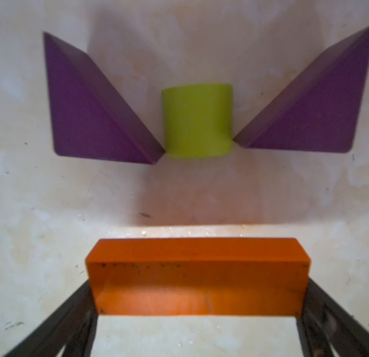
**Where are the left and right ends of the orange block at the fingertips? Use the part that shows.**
x=82, y=278 and x=314, y=281

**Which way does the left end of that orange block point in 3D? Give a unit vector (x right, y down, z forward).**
[-1.00, 0.00, 0.05]

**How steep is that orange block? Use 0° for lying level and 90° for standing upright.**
1 deg

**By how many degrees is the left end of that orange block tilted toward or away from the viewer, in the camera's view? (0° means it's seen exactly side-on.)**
0 deg

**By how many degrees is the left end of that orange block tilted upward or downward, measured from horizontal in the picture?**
1 deg up

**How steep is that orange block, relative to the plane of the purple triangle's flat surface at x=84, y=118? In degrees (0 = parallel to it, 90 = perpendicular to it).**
0 deg

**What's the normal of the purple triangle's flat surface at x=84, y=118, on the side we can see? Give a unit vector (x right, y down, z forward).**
[-0.04, 0.26, -0.96]

